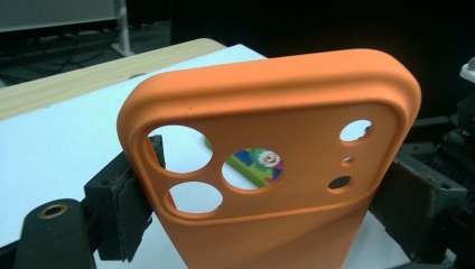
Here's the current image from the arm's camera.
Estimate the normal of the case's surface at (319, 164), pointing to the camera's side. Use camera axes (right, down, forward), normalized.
(0.05, 0.61, -0.79)
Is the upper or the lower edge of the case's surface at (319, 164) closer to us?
upper
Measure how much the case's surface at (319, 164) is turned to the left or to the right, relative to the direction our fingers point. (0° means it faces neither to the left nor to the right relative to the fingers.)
3 deg right
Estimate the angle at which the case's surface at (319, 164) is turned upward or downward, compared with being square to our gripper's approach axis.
20 deg down
